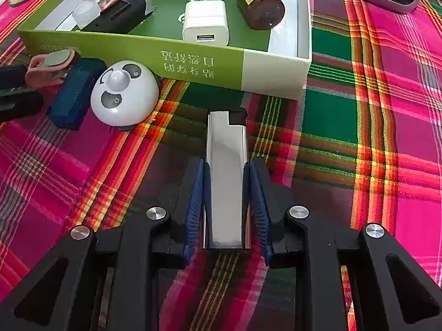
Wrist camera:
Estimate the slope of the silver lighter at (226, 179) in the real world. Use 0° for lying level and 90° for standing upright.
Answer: 3 degrees
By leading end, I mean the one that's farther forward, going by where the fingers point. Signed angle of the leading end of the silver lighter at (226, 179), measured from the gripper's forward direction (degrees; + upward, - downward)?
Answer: 40
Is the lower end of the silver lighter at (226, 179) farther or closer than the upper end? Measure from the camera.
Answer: closer
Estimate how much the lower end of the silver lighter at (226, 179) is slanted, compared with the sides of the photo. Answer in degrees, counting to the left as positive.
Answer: 0
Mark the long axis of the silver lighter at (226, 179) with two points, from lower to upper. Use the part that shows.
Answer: (225, 250) and (226, 108)
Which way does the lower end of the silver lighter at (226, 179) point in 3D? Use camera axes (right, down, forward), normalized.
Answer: x=-0.01, y=0.94, z=-0.35
